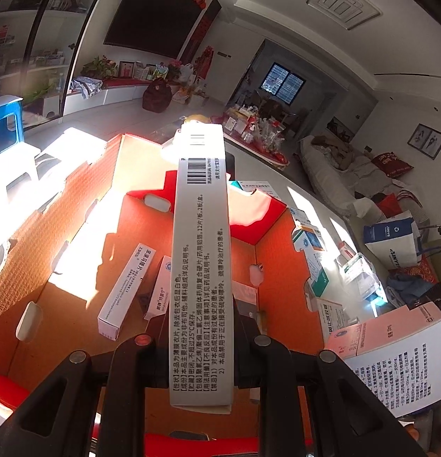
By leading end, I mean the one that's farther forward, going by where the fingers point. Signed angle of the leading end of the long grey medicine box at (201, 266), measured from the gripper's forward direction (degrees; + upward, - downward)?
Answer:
55
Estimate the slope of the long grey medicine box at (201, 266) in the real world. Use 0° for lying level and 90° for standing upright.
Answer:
21 degrees.
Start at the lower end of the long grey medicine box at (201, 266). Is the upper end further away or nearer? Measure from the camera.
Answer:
Further away.
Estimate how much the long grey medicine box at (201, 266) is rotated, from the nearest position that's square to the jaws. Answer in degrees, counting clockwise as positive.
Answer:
1
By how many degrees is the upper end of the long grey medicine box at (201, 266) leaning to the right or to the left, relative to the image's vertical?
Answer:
1 degree right.
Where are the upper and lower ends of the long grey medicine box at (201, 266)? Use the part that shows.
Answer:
(203, 123) and (199, 408)
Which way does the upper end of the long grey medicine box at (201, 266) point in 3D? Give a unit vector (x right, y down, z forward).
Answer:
[-0.02, -0.92, 0.40]
